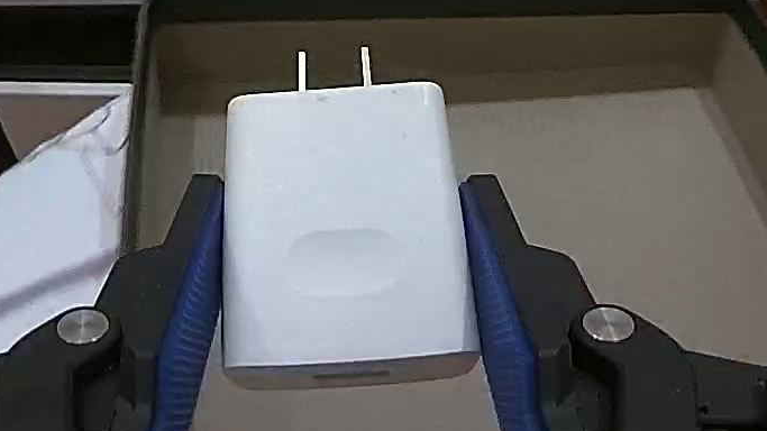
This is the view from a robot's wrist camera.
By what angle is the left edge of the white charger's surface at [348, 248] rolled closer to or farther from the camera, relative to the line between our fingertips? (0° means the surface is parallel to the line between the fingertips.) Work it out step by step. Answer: Normal (right, down, forward): [-0.02, -0.28, -0.96]
Line between the fingertips: [1.00, -0.01, 0.08]
Result: 6 deg farther from the camera
